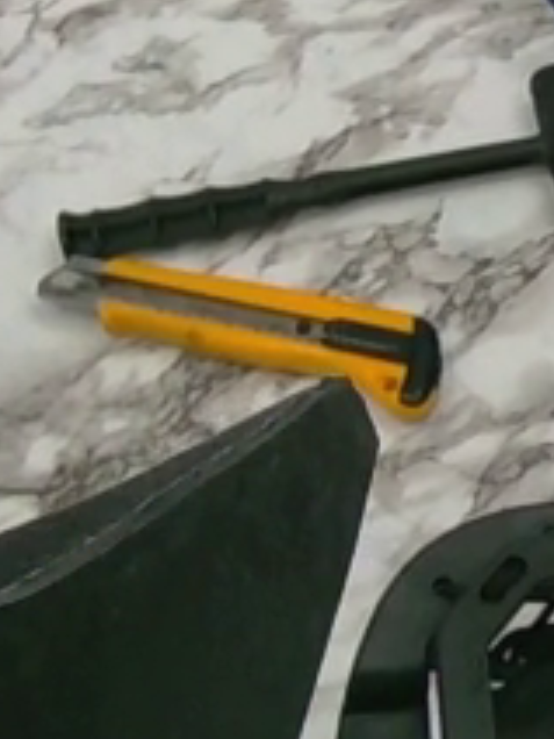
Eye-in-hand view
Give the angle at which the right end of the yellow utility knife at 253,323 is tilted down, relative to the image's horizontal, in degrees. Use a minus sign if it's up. 12
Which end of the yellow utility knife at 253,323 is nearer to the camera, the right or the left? Right.
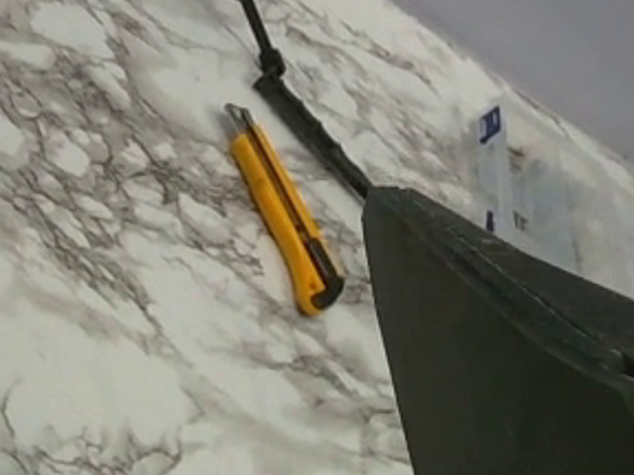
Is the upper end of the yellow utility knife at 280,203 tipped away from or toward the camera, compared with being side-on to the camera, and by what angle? Away by 14°.
